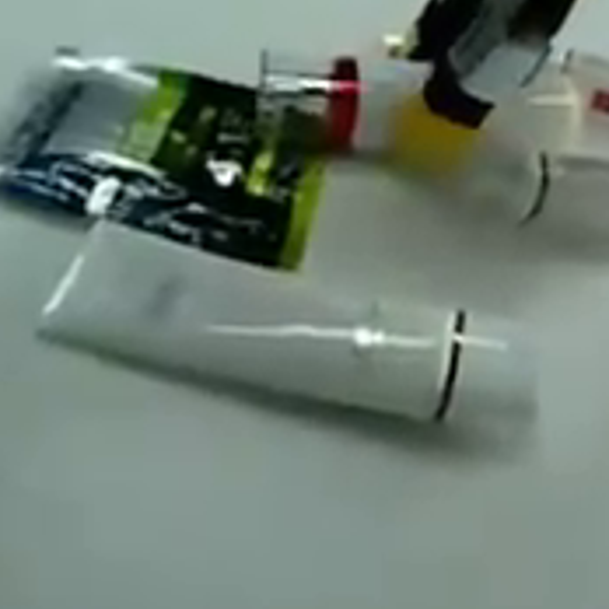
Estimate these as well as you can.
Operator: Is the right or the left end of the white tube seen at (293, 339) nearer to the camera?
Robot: Right
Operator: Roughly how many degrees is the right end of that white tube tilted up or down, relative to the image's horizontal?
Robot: Down by 14 deg
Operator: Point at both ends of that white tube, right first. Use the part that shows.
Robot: (537, 384) and (55, 267)
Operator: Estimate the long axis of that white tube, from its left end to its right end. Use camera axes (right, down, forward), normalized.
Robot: x=0.94, y=0.22, z=-0.24
